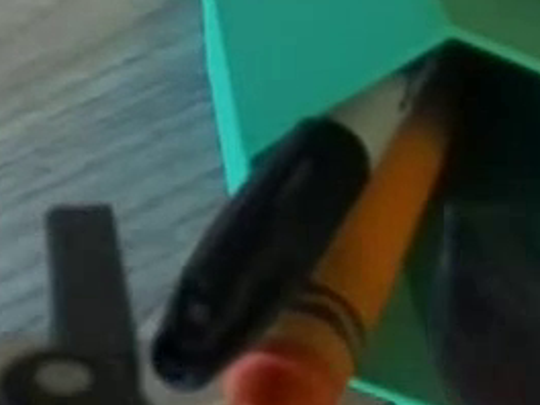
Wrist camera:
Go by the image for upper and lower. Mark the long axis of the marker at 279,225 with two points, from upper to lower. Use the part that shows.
399,69 and 160,378
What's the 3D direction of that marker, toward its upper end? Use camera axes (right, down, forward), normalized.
x=0.45, y=-0.57, z=0.69
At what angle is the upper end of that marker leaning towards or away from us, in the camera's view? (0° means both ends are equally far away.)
away from us by 44 degrees
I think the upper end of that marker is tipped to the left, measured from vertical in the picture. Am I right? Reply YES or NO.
NO
